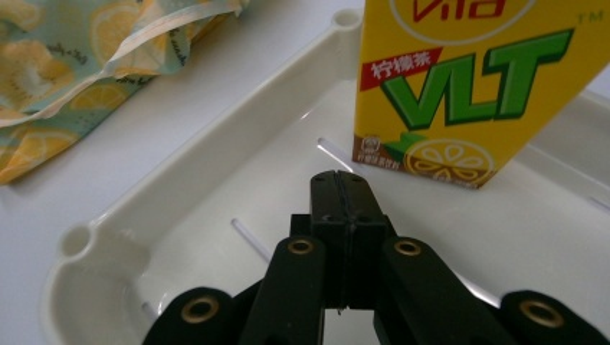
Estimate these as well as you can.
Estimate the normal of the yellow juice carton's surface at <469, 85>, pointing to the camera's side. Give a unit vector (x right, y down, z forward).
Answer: (-0.30, 0.84, -0.46)
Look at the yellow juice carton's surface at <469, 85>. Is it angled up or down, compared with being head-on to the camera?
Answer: Down.
